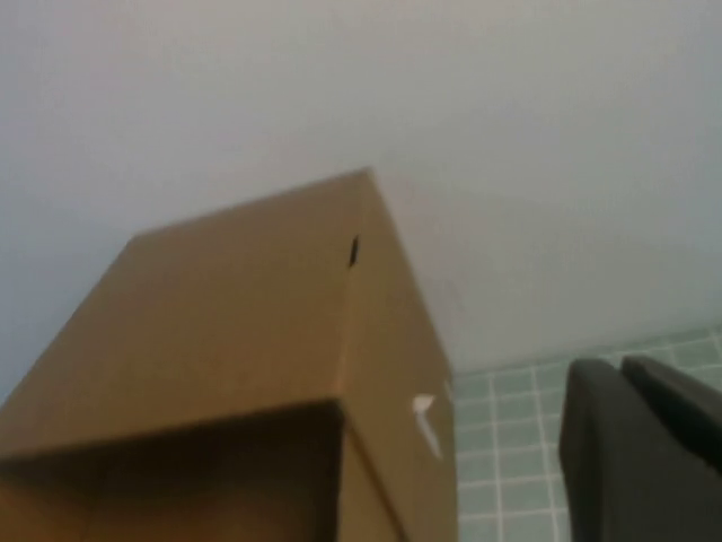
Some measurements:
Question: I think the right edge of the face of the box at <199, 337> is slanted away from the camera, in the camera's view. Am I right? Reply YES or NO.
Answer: NO

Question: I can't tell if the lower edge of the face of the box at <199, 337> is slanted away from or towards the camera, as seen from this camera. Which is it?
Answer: towards the camera

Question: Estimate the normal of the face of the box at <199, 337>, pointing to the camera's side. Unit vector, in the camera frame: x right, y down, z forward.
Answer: x=-0.33, y=-0.81, z=-0.48

